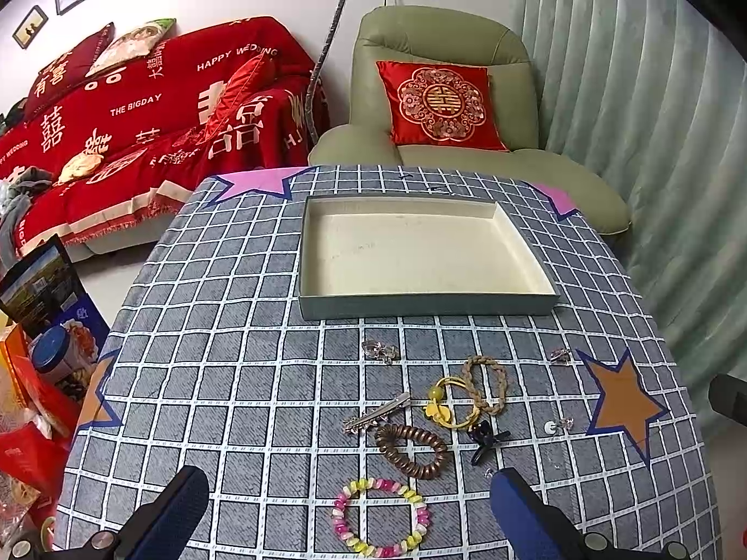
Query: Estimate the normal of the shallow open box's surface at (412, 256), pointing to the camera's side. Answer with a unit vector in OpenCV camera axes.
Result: x=0.07, y=-0.74, z=-0.67
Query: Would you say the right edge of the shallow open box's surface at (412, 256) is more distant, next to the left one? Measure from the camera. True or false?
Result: True
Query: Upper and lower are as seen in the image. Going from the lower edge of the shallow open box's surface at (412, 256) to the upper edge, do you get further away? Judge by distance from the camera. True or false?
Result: True
